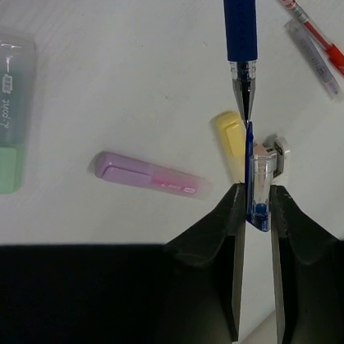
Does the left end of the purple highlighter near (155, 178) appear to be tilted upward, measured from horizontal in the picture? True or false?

true

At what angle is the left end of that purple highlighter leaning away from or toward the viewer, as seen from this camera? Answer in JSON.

{"direction": "toward", "degrees": 32}

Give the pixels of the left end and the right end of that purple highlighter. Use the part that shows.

(95, 163) and (210, 191)

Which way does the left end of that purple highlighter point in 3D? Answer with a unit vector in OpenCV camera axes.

[-0.80, -0.23, -0.55]

